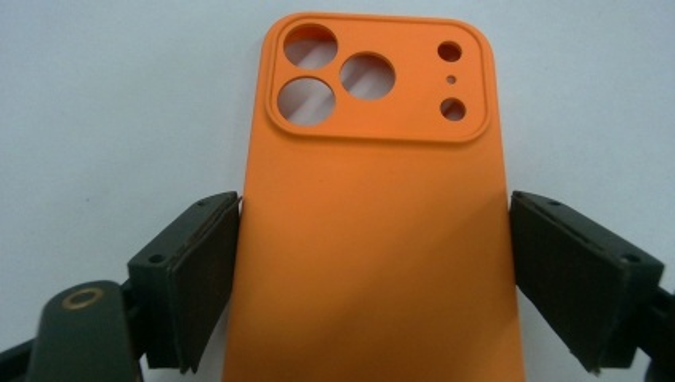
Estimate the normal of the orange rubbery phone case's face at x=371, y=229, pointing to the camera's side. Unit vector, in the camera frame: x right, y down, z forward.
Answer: x=0.01, y=-0.26, z=-0.97
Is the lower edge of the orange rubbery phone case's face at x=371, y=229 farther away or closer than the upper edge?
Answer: closer
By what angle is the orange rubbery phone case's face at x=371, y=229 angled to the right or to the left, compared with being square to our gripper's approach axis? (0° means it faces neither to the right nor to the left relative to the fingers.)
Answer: 0°
